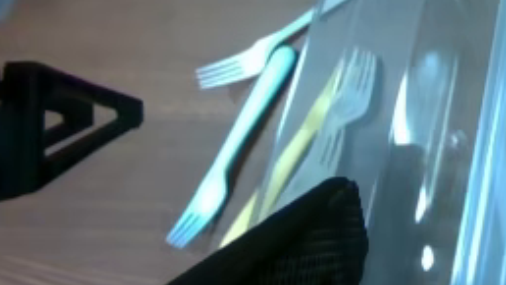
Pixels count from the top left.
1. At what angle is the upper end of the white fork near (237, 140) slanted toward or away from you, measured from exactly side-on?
2° toward
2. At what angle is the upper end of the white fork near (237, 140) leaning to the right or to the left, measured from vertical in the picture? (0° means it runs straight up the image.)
28° right
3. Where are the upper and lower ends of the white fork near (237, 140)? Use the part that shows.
(287, 46) and (180, 247)
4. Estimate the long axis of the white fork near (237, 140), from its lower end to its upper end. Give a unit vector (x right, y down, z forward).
(0.40, -0.91, -0.03)
